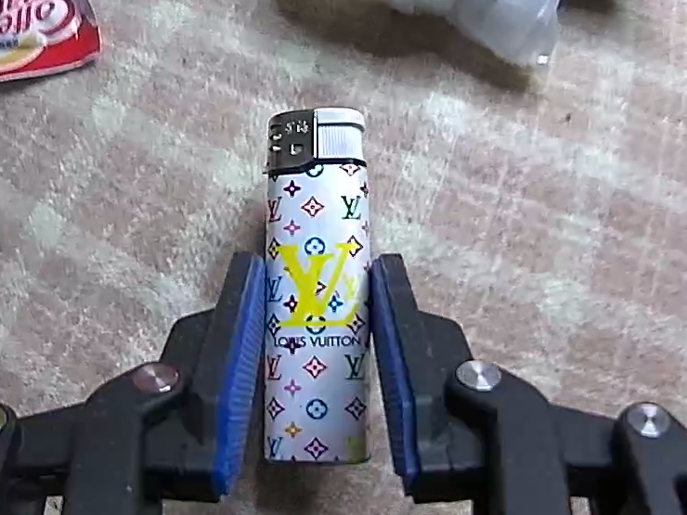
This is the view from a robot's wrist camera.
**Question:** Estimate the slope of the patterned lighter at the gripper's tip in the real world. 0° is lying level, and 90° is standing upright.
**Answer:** 2 degrees

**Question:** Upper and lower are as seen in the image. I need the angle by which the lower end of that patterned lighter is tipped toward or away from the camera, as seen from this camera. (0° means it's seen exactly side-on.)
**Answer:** Toward by 7 degrees

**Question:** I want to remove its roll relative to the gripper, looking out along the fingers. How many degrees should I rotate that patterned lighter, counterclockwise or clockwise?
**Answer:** Turn it counterclockwise by 1 degree

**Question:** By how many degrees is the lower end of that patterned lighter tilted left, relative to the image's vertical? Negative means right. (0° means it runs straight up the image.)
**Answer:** 1

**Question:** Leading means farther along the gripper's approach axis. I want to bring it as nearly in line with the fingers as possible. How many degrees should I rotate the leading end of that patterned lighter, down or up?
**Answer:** Turn it down by 52 degrees

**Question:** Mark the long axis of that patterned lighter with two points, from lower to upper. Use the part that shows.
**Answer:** (x=313, y=462) and (x=320, y=108)

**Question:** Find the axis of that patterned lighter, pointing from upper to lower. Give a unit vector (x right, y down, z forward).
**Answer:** (-0.01, 0.99, -0.16)

